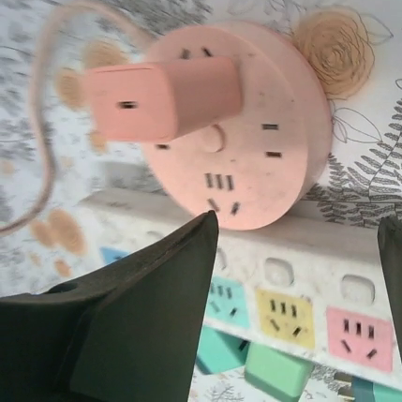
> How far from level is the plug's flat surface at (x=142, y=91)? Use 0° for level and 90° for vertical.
2 degrees
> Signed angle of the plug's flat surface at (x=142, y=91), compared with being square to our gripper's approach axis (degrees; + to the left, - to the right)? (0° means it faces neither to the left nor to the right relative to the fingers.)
26
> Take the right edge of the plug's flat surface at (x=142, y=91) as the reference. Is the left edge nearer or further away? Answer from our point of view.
further away
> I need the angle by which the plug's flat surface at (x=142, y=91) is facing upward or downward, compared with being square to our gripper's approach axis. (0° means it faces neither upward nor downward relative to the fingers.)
upward by 27 degrees
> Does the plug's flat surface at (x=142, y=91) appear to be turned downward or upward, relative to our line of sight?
downward
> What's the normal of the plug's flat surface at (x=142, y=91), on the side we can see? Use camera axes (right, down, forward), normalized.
[-0.61, 0.41, -0.68]
